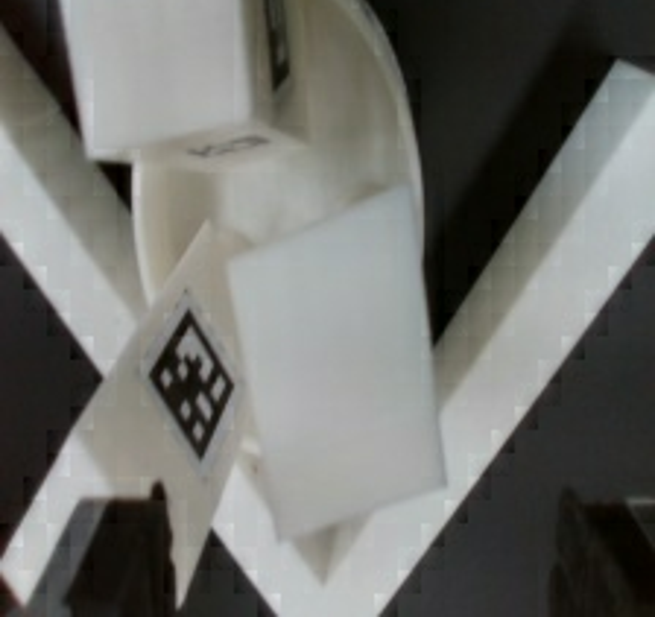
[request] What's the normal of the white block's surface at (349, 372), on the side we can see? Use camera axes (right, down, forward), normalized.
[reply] (-0.09, 0.36, -0.93)
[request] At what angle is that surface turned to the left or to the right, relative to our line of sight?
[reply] to the left by 3 degrees
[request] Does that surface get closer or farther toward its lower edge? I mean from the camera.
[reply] farther
